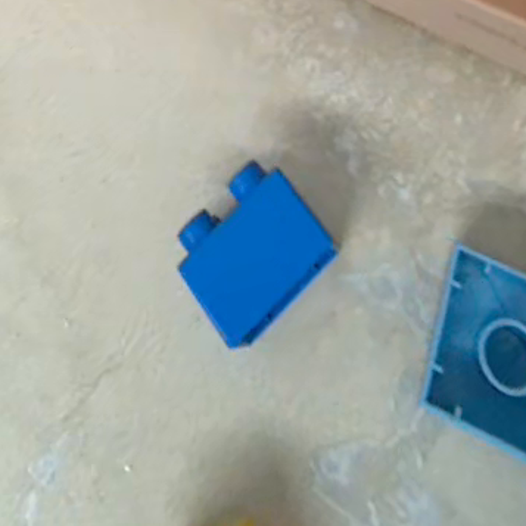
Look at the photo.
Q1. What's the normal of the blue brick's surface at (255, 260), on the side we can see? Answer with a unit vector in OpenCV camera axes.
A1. [-0.11, -0.04, -0.99]

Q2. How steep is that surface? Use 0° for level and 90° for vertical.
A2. 0 degrees.

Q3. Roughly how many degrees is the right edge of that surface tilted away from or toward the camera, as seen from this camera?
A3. 7 degrees toward.

